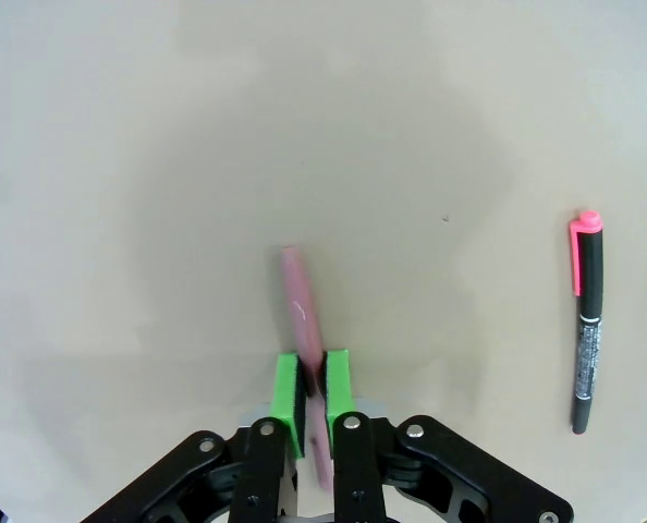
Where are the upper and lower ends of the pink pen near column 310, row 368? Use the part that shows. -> column 294, row 245 and column 327, row 490
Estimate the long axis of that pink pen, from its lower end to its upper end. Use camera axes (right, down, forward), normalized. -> [-0.10, -0.93, -0.36]
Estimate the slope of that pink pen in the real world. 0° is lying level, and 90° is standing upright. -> 2°.
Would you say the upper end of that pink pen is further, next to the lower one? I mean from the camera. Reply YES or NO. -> NO
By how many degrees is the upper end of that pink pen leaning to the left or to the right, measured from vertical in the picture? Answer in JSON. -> {"direction": "left", "degrees": 8}
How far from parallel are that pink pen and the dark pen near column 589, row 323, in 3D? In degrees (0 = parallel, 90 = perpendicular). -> 15°.
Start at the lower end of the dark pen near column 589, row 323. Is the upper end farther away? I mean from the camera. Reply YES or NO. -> NO
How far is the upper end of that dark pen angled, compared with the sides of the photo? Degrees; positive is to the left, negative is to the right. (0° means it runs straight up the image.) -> -2
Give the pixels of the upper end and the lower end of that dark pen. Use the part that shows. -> column 585, row 212 and column 579, row 434
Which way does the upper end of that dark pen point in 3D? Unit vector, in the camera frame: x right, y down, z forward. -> [-0.35, -0.86, -0.37]
